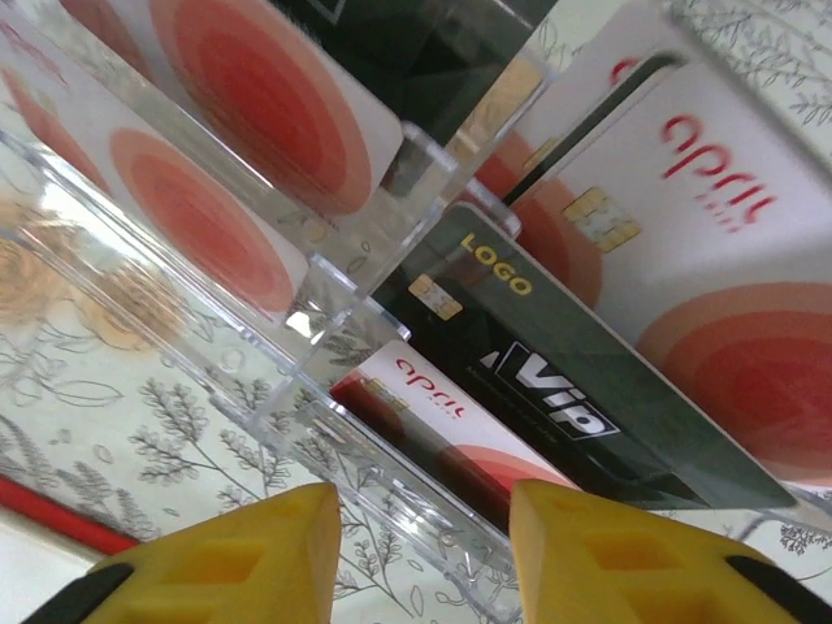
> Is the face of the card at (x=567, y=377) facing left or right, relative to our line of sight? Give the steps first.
Normal (right, down, forward): x=-0.46, y=0.65, z=-0.60
Result: left
